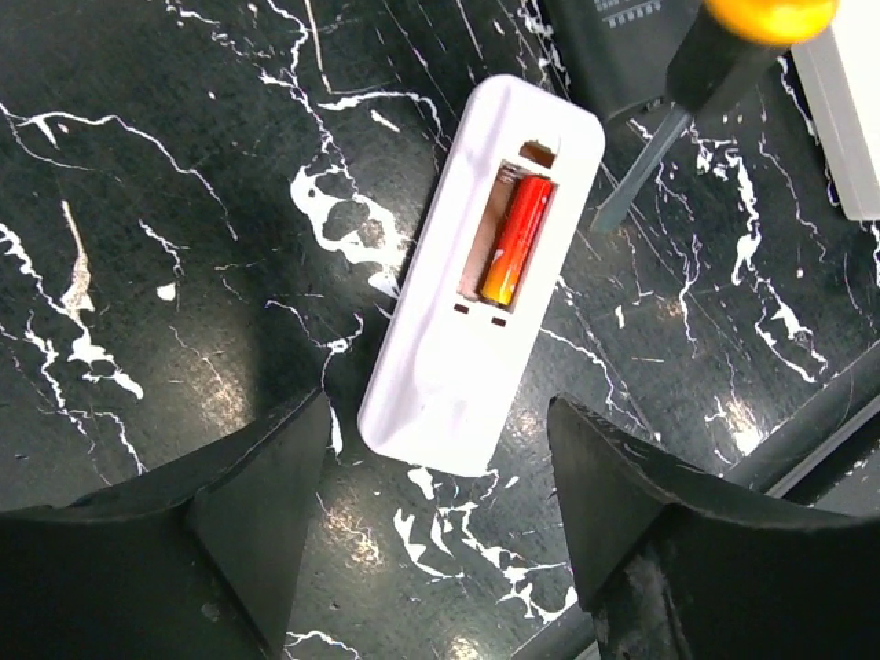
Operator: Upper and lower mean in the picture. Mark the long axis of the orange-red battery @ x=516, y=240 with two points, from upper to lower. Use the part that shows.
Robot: x=539, y=177 and x=494, y=301
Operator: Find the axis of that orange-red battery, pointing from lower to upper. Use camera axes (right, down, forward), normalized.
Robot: [0.34, -0.94, -0.06]
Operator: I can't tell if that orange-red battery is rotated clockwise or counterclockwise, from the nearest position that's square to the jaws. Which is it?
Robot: clockwise
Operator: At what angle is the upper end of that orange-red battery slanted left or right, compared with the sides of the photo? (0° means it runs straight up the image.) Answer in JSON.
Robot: {"direction": "right", "degrees": 20}
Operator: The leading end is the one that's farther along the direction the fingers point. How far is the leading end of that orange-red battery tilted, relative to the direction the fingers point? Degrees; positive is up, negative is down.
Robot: 44
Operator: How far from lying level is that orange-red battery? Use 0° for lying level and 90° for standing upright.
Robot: 0°
